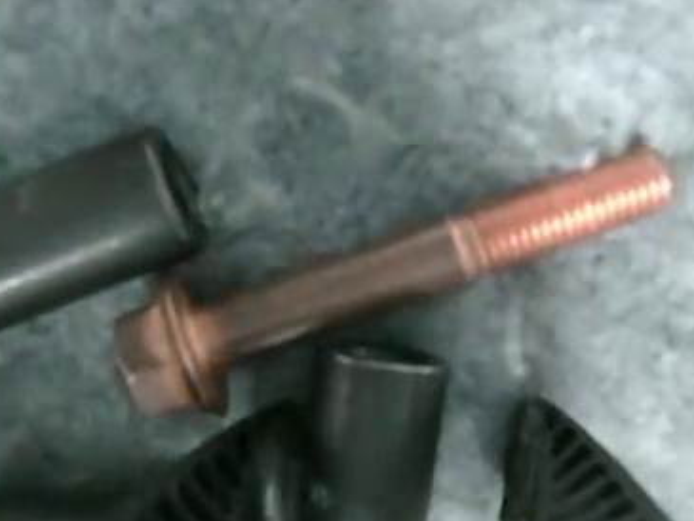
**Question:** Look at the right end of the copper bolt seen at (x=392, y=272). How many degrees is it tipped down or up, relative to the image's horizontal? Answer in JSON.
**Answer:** {"direction": "up", "degrees": 20}

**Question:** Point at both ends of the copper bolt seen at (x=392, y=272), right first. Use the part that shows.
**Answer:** (x=669, y=173) and (x=120, y=369)

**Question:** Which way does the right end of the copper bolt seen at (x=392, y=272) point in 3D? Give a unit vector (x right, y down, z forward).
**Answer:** (0.94, -0.34, -0.03)

